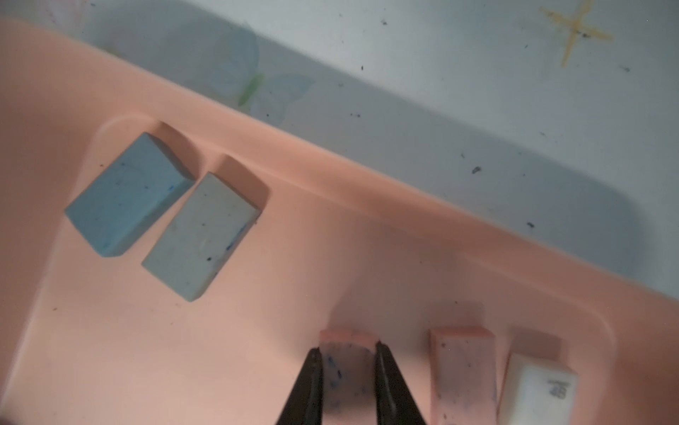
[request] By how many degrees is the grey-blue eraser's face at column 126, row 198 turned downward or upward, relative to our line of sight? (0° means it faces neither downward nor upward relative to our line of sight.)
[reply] 5 degrees up.
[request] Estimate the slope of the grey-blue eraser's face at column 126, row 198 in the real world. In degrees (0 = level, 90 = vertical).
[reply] 1 degree.
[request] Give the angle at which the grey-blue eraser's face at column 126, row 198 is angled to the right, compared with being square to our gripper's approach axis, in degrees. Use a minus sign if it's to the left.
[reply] 0
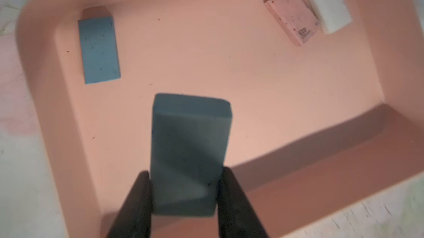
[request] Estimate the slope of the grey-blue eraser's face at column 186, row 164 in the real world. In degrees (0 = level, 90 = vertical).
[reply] 20 degrees.
